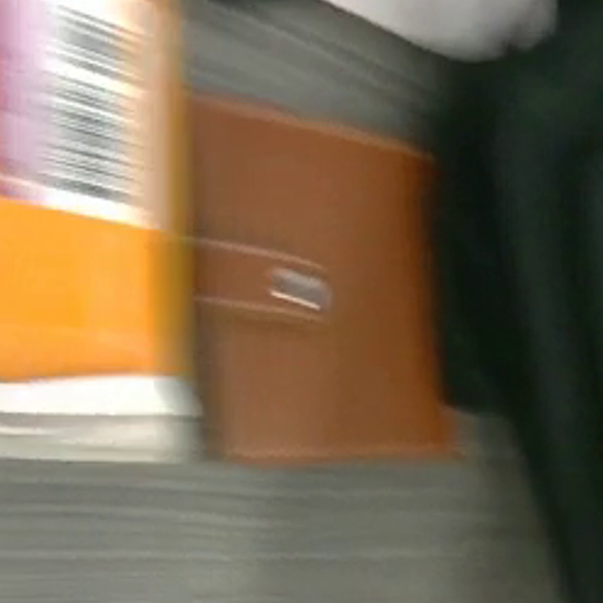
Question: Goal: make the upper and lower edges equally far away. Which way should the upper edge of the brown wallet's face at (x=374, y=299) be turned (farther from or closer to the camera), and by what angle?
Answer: Turn it closer to the camera by 10°.

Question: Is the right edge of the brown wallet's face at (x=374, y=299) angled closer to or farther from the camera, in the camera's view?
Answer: Farther.

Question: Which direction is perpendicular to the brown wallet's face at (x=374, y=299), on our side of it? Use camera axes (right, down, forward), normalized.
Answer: (0.42, -0.15, -0.90)

